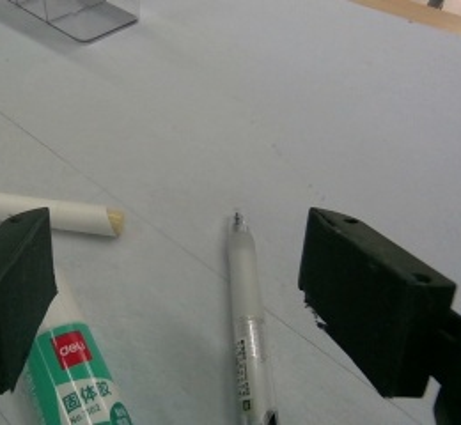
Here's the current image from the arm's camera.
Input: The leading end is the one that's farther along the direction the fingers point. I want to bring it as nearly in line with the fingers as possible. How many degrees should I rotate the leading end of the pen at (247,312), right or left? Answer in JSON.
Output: {"turn": "left", "degrees": 6}
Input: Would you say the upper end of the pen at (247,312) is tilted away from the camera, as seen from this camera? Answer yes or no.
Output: yes
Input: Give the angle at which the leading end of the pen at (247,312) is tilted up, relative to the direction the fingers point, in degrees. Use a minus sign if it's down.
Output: 32
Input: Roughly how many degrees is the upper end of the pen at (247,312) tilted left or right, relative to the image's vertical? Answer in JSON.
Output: {"direction": "left", "degrees": 5}
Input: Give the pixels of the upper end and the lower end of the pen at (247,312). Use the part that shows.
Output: (238,213) and (257,424)
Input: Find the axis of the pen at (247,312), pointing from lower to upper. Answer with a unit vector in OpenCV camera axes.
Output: [-0.06, -0.75, 0.66]
